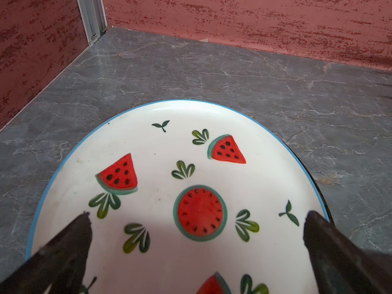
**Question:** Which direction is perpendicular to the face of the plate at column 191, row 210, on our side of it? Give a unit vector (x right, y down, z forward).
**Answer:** [0.10, -0.62, -0.78]

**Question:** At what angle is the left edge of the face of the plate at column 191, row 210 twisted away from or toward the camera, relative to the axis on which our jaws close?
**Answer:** 6° toward the camera

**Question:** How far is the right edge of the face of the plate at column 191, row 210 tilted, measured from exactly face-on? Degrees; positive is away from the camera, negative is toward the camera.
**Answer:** 5

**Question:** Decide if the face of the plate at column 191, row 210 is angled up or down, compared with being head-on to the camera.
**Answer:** up

